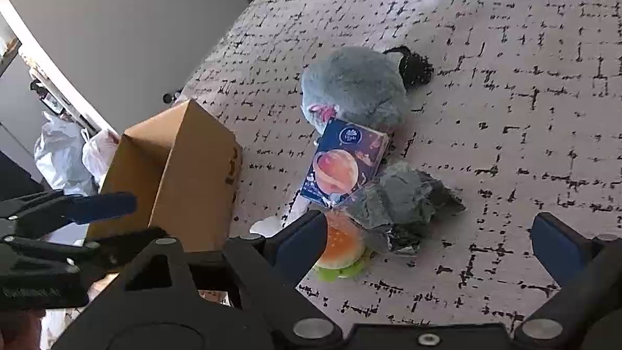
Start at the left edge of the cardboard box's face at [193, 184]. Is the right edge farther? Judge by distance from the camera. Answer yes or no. yes
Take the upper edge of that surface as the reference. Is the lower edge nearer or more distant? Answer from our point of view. nearer
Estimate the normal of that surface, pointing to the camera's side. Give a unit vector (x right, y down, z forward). (0.83, -0.23, -0.52)
